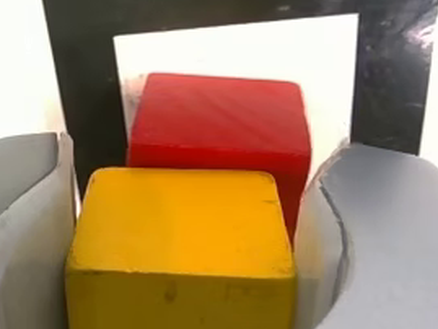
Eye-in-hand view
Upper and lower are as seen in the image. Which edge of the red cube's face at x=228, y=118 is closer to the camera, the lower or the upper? lower
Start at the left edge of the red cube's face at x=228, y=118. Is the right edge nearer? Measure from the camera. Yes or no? no
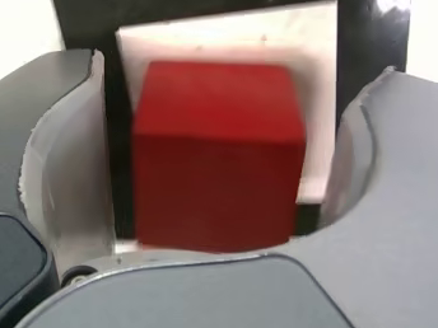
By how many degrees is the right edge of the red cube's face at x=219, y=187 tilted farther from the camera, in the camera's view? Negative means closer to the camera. 0
